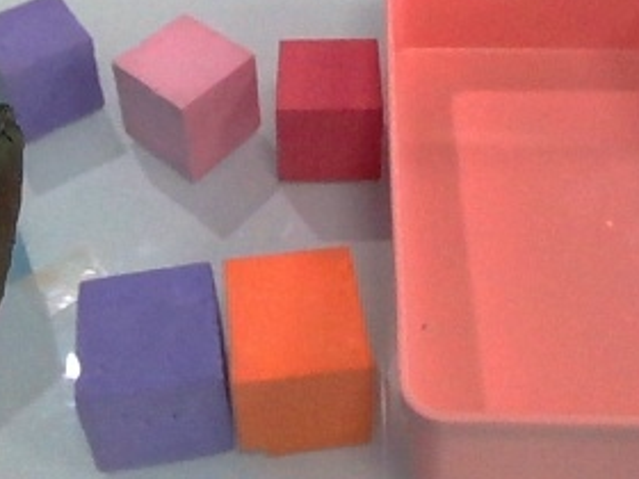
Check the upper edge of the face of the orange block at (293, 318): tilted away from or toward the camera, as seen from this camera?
Away

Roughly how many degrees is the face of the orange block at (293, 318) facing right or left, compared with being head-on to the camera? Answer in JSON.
{"direction": "left", "degrees": 3}

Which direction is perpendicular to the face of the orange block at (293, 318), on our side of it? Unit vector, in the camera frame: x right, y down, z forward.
x=-0.02, y=-0.57, z=-0.82

